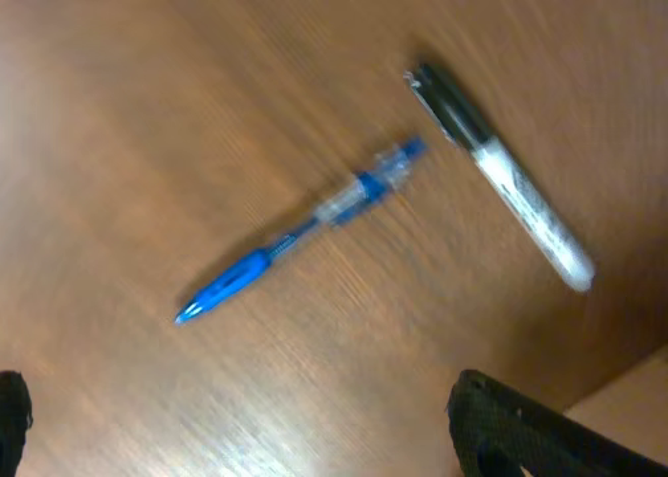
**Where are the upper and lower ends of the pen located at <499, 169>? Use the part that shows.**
<415, 65> and <593, 287>

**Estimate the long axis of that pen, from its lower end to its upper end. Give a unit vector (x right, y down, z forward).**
[-0.64, -0.71, -0.28]

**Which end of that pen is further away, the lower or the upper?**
lower

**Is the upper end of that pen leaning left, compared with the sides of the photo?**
yes

